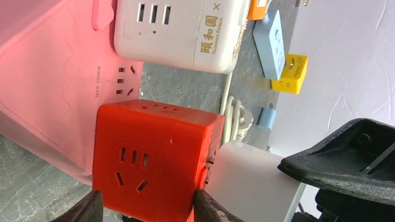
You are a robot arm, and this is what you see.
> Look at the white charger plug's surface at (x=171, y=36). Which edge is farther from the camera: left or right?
Left
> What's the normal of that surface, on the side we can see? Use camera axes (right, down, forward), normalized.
[-0.23, 0.32, -0.92]
